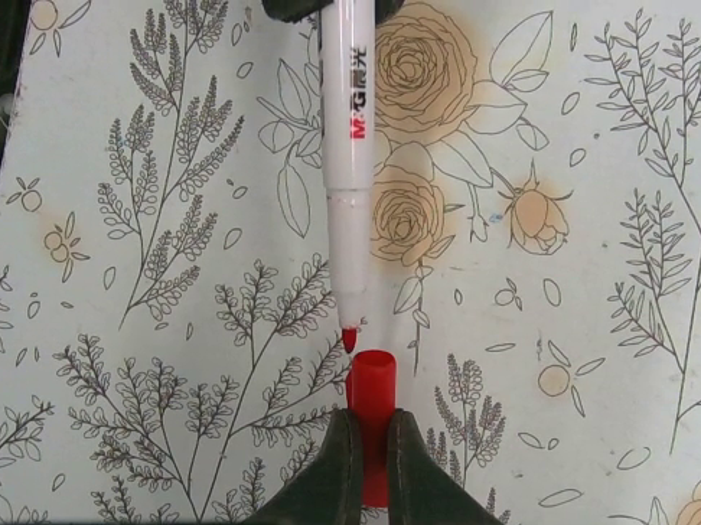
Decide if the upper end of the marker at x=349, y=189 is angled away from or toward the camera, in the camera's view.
Toward
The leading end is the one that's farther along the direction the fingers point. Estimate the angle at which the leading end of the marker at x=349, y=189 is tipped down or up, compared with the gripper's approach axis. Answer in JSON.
{"direction": "up", "degrees": 67}
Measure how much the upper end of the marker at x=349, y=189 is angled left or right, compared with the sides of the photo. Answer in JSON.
{"direction": "left", "degrees": 1}
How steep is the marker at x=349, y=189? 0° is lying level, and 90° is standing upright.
25°
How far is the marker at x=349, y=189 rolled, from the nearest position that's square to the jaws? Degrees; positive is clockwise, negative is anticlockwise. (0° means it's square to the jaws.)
0
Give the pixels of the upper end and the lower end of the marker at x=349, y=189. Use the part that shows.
x=345, y=0 and x=352, y=352
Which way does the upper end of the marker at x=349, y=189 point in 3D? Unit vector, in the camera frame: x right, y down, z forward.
(-0.02, -0.95, -0.31)
